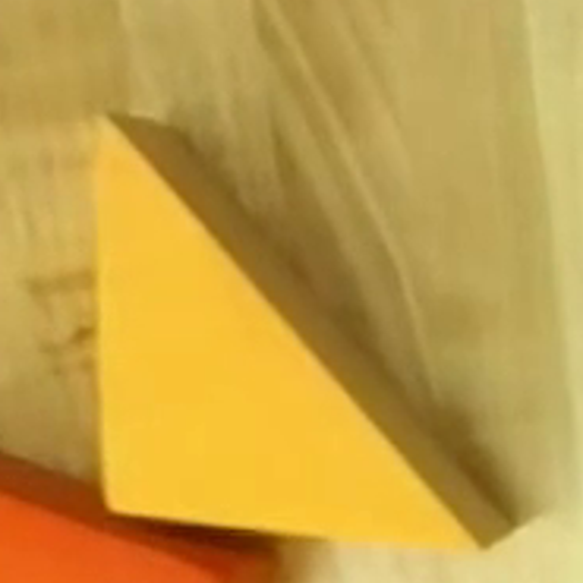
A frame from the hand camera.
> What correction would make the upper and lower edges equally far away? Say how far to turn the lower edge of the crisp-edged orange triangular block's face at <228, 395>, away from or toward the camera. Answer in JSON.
{"turn": "away", "degrees": 1}
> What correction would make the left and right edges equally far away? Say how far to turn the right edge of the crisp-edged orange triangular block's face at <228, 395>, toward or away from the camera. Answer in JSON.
{"turn": "away", "degrees": 12}
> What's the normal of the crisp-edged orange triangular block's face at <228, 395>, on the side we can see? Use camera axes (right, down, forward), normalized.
x=-0.18, y=-0.07, z=-0.98
